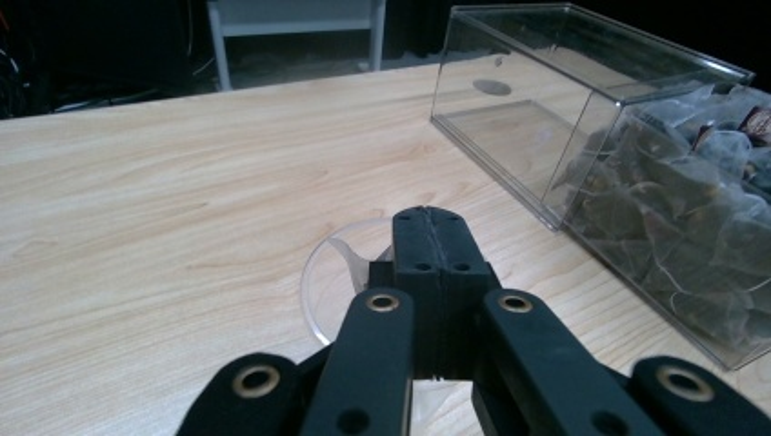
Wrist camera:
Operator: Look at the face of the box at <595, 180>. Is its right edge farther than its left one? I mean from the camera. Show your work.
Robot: Normal (right, down, forward): x=-0.85, y=0.29, z=-0.44
Result: No
